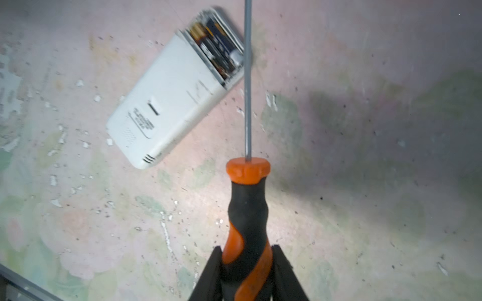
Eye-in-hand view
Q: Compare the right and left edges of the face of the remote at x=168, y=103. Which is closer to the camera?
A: The right edge.
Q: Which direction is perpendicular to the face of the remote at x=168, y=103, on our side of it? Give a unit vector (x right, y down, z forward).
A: (-0.20, 0.10, -0.98)
